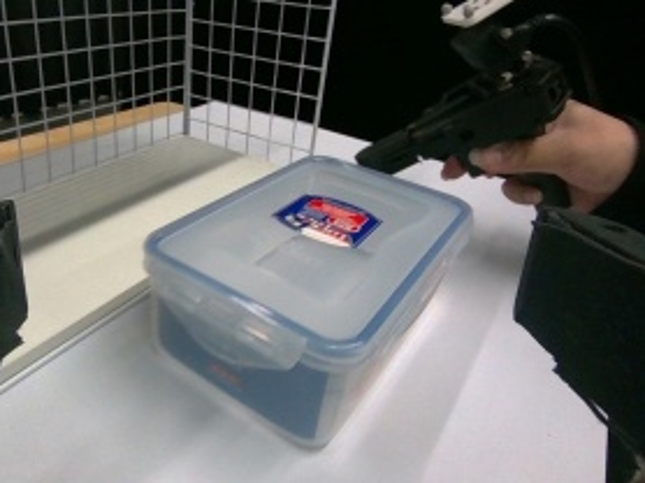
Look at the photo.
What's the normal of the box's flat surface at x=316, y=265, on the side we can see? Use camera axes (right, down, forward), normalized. (0.16, -0.85, -0.51)
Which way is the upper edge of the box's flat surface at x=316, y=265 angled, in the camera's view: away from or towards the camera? away from the camera
